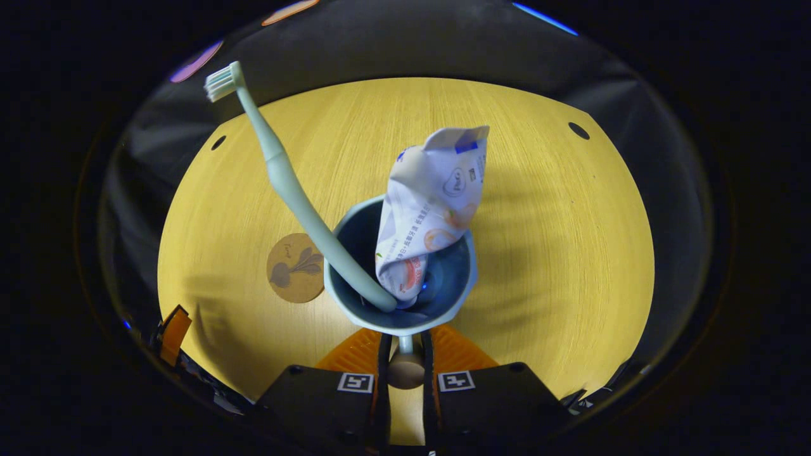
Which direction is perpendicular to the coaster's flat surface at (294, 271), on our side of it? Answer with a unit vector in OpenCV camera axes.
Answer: (-0.10, -0.27, -0.96)
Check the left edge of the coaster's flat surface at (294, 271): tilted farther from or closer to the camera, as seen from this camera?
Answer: Farther.
